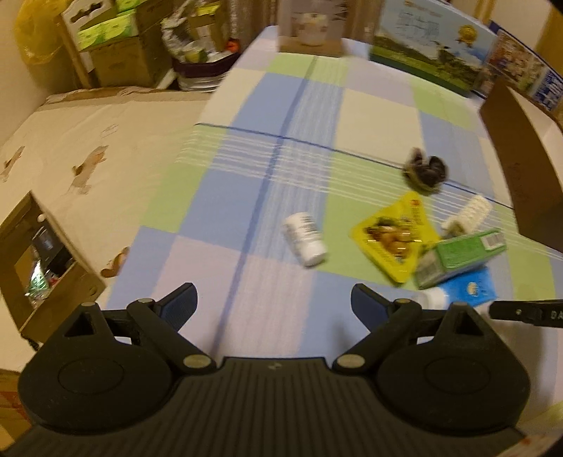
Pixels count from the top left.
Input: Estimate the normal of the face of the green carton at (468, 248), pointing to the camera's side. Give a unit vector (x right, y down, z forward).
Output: [0.08, -0.46, -0.89]
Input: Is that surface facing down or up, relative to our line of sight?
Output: up
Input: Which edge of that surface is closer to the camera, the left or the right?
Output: left
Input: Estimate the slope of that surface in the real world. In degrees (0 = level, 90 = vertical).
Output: 1 degree
